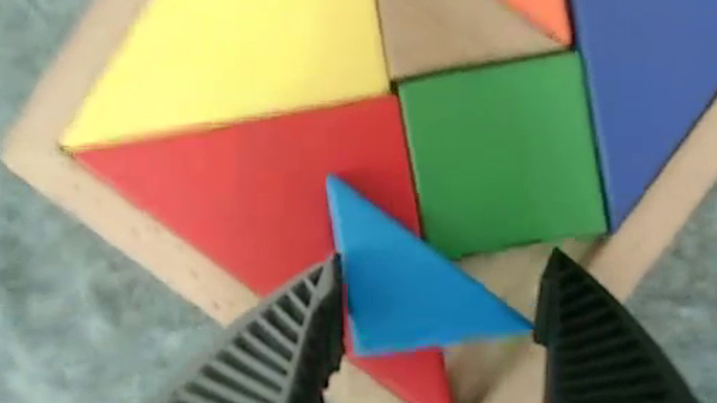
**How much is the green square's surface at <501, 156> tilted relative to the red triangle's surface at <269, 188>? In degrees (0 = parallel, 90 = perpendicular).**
0 degrees

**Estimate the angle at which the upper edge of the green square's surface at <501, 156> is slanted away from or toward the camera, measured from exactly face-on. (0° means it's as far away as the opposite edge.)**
Toward the camera by 5 degrees

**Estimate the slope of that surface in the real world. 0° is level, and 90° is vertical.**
2 degrees

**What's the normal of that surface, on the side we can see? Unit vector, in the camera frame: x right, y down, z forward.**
(-0.11, 0.15, -0.98)

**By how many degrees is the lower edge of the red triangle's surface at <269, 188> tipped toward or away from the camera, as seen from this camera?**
Away from the camera by 8 degrees

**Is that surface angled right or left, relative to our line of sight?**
Left

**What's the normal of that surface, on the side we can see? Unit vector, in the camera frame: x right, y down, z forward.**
(-0.10, 0.15, -0.98)

